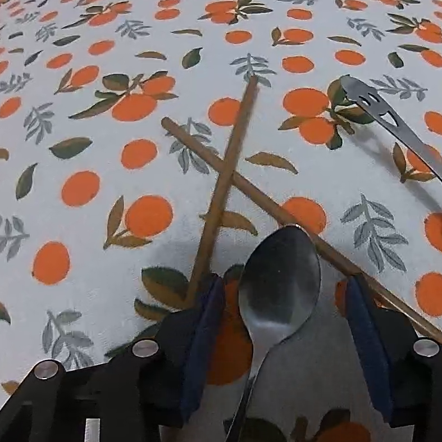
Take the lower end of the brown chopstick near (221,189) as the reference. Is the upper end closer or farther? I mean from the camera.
Farther
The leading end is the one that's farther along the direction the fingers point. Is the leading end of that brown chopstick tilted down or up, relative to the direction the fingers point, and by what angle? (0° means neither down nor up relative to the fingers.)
Up by 41°
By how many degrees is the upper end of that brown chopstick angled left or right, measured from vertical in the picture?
Right by 16°
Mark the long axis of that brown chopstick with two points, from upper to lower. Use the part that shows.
(256,75) and (192,303)
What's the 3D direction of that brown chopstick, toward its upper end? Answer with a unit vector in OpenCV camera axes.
(0.22, -0.86, 0.46)
